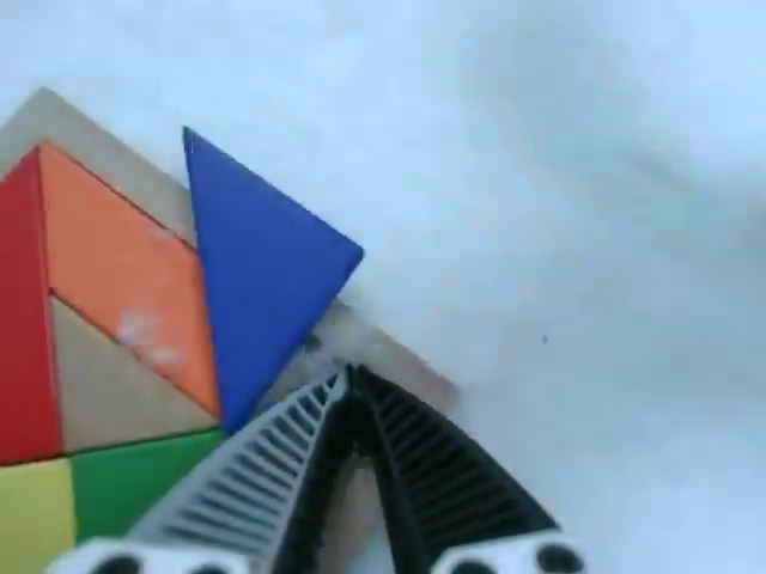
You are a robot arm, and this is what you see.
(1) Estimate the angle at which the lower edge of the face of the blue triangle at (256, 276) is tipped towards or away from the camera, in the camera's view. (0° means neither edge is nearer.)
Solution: Towards by 3°
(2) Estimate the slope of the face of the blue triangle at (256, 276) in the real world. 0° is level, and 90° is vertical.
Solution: 2°
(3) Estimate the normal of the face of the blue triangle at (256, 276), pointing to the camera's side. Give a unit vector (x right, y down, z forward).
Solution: [0.01, -0.03, -1.00]
